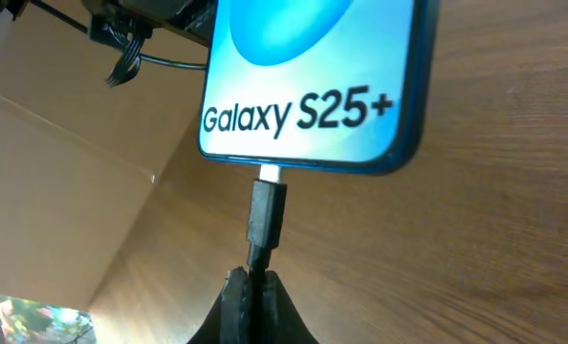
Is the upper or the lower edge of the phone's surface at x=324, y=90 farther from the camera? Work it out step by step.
Normal (right, down, forward): (-0.64, -0.10, -0.76)
Result: The upper edge

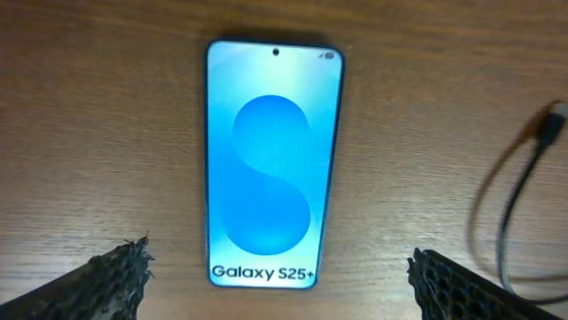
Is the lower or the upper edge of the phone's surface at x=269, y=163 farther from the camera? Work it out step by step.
Normal (right, down, forward): (0.04, 0.29, -0.96)
Result: The lower edge

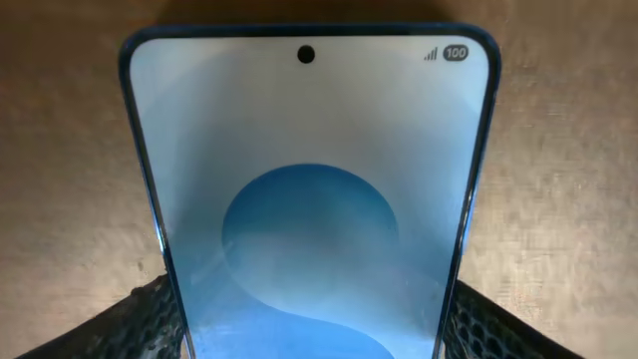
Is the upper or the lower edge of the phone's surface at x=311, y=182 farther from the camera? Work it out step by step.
Normal (right, down, forward): (-0.02, 0.41, -0.91)
Result: The lower edge

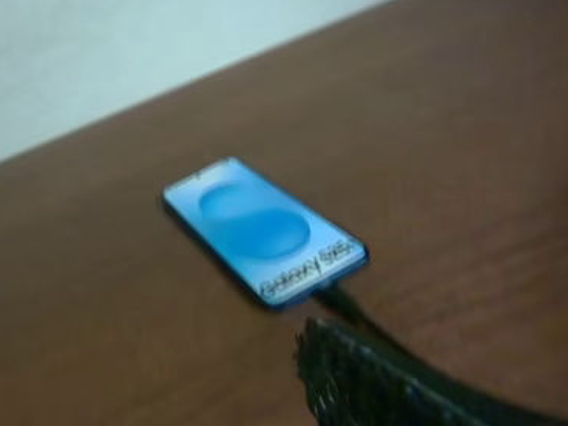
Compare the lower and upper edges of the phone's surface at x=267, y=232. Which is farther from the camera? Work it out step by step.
Normal (right, down, forward): (-0.14, -0.76, -0.63)
Result: The upper edge

